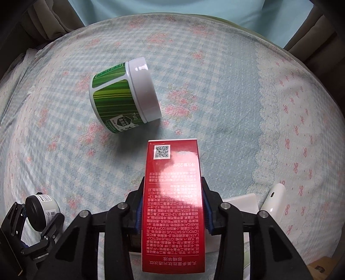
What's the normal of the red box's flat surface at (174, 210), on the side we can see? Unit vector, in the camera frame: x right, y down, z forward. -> x=-0.07, y=-0.58, z=-0.81
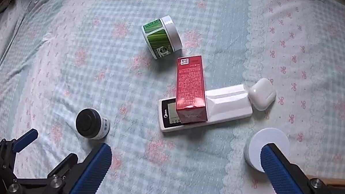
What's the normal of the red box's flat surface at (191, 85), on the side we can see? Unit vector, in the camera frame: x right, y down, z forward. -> x=-0.24, y=-0.56, z=-0.79
